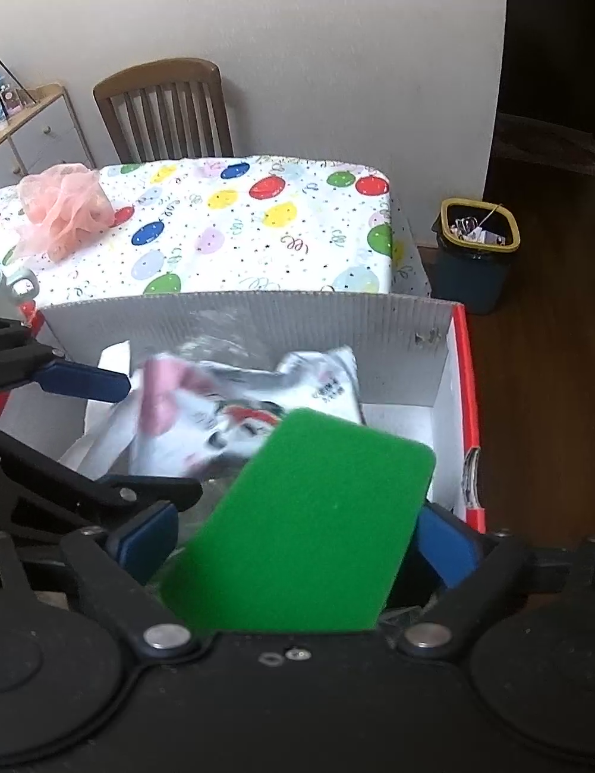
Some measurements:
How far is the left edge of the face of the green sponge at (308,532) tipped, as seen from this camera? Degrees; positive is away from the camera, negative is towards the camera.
0
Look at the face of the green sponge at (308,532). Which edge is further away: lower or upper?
the upper edge
